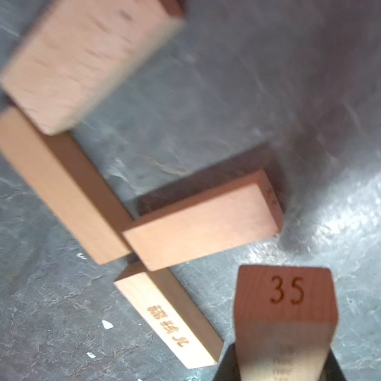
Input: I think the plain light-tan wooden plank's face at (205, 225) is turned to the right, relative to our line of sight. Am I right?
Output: no
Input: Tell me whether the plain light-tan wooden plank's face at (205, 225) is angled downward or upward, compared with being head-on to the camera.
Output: down
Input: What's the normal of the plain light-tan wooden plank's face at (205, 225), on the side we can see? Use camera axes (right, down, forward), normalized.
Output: (-0.39, 0.45, -0.80)
